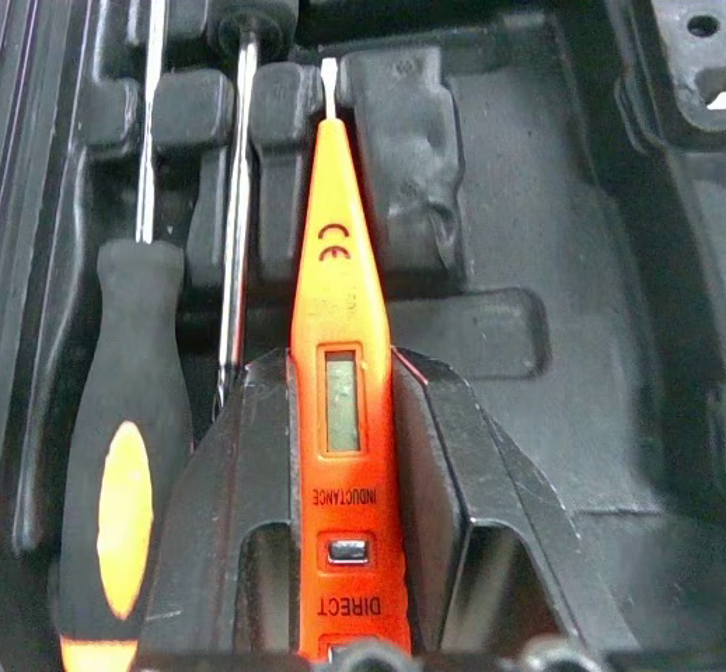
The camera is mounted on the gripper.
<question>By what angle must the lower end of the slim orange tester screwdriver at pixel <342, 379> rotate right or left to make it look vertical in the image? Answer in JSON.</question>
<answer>{"turn": "left", "degrees": 2}</answer>
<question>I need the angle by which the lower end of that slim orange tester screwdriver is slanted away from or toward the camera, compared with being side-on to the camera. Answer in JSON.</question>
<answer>{"direction": "toward", "degrees": 21}</answer>
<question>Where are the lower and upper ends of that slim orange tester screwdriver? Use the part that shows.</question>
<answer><354, 659> and <331, 117></answer>
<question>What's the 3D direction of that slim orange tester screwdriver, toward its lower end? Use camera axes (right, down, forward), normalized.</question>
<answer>x=0.05, y=0.93, z=-0.36</answer>
